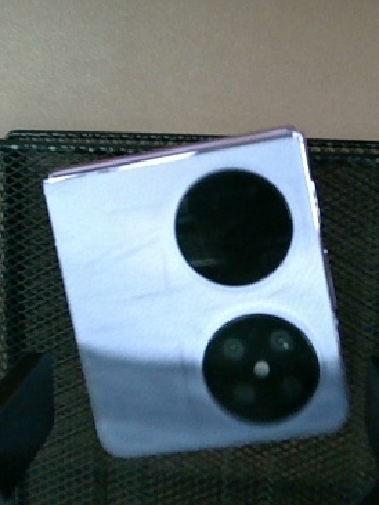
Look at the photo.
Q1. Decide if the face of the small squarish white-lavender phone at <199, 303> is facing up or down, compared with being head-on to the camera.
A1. down

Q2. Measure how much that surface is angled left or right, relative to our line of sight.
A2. 10° left

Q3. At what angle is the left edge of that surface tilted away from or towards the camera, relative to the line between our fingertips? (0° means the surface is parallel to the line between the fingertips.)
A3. 5° away

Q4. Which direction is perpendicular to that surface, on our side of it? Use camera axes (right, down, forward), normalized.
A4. (-0.18, 0.22, -0.96)

